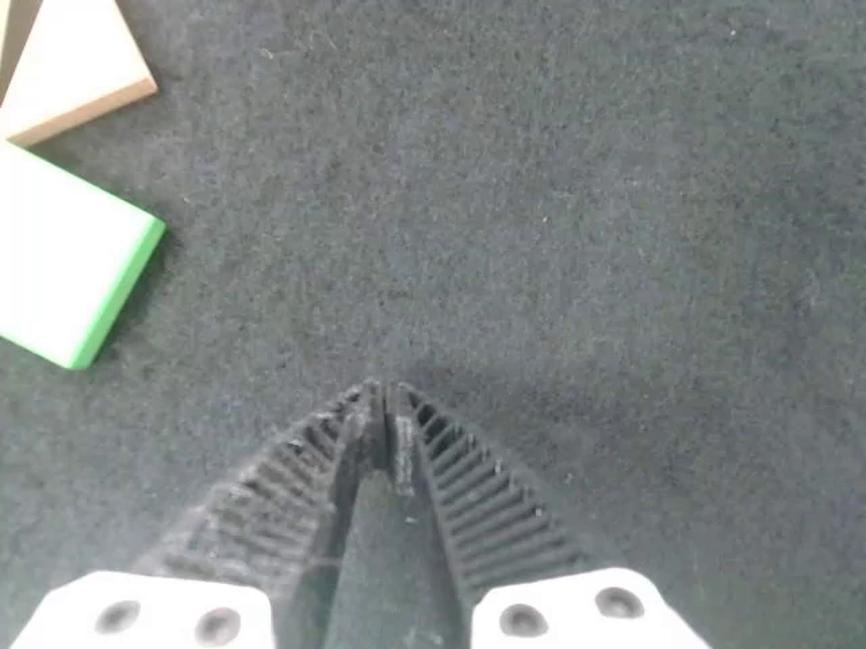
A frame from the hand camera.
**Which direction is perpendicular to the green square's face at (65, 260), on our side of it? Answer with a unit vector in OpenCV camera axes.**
[0.09, -0.04, -1.00]

